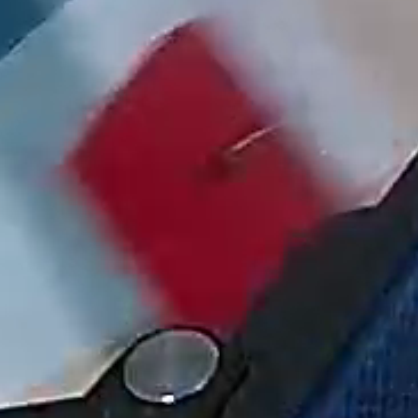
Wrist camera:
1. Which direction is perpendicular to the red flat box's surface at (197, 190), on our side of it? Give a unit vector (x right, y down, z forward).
(-0.61, 0.19, -0.77)
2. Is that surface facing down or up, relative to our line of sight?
Down
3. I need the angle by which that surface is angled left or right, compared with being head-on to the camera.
Left by 39°
